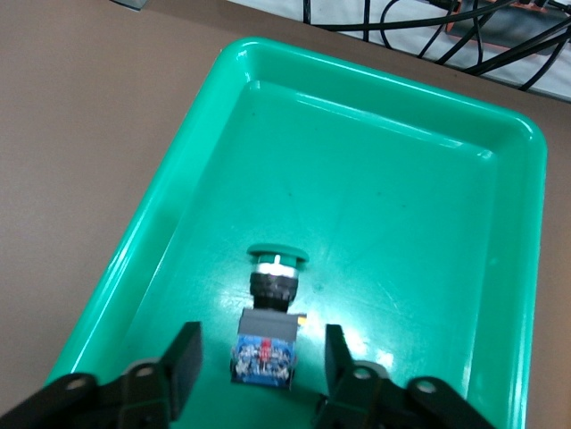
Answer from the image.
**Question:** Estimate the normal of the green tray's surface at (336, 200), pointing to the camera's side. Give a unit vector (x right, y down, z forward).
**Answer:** x=0.03, y=-0.34, z=-0.94

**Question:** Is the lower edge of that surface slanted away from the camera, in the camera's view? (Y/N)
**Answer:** N

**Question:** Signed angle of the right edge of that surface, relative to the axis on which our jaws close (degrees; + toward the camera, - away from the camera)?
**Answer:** -2

